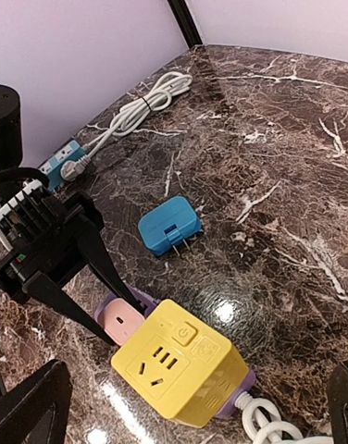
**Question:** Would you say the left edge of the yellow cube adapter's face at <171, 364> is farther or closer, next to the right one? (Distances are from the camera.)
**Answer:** farther

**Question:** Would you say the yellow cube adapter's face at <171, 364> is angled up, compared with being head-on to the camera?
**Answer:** yep

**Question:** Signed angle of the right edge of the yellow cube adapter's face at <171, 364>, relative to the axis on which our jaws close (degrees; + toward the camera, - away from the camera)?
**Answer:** 17

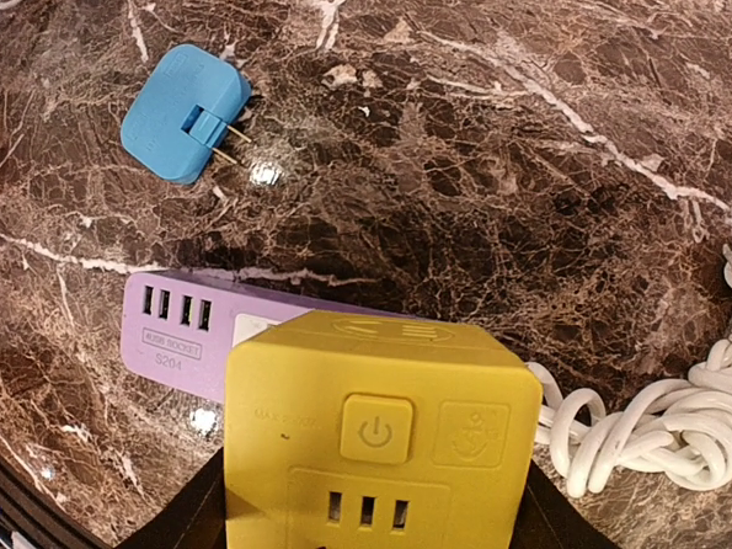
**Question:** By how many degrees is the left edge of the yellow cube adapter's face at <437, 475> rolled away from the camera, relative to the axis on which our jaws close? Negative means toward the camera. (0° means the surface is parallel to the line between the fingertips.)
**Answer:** 5

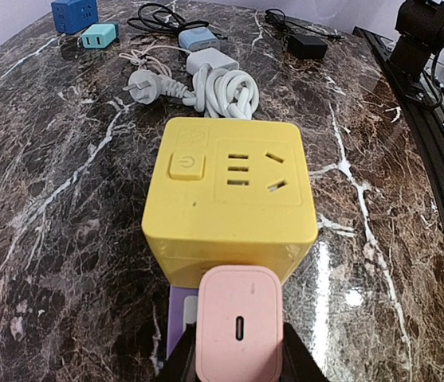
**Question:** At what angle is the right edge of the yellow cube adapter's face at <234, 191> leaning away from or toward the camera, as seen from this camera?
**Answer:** away from the camera by 4°

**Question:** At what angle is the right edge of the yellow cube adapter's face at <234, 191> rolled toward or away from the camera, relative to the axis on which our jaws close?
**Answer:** away from the camera by 4°

